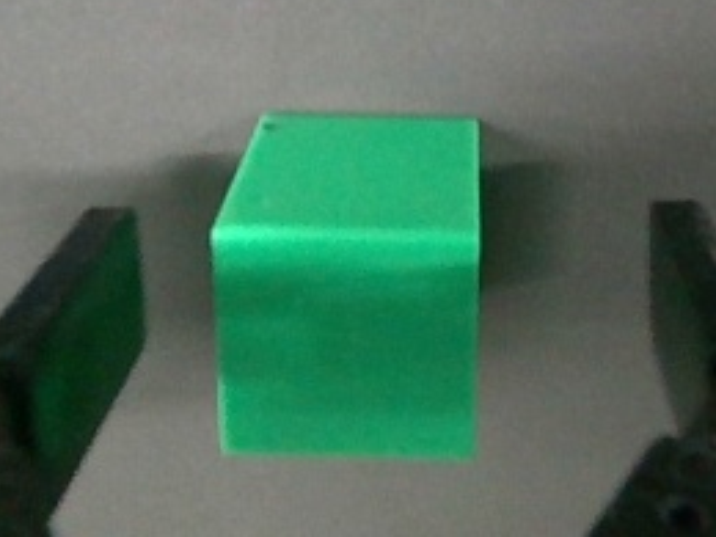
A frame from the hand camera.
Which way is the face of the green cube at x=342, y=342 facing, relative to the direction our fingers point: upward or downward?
Downward
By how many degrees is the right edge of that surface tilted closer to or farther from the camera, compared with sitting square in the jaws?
1° closer to the camera
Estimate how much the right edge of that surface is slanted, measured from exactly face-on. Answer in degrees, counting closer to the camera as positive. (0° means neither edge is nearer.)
8
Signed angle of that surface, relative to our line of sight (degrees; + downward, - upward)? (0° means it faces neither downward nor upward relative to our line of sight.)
37
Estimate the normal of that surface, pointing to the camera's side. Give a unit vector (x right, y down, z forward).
[-0.10, 0.54, -0.83]
